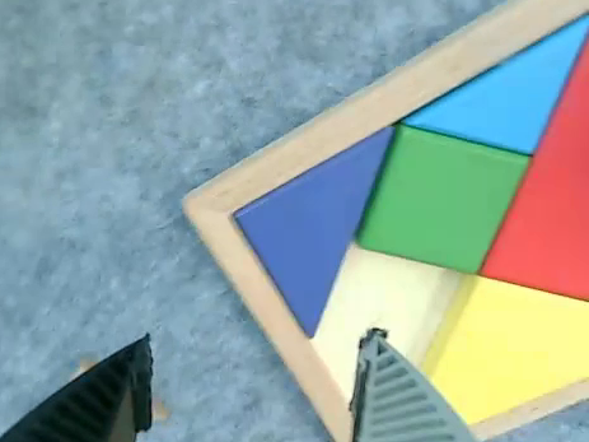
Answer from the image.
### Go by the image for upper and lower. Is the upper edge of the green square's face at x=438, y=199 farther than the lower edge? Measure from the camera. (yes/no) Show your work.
Normal (right, down, forward): x=0.12, y=0.32, z=-0.94
Result: no

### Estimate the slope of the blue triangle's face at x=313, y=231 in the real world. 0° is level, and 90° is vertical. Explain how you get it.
Normal (right, down, forward): x=0.14, y=0.32, z=-0.94
Up: x=0.15, y=0.33, z=-0.93
Result: 1 degree

